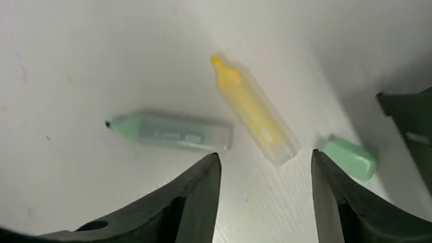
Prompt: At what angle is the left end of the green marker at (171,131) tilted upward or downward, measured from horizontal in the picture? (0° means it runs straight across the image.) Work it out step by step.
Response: Ends: left (105,123); right (231,137)
Result: 6° up

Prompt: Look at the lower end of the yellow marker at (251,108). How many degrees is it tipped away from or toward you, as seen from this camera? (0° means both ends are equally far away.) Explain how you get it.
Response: Ends: lower (288,159); upper (213,56)
Axis, upper to lower (right, down, forward): [0.58, 0.81, -0.03]
Result: 0°

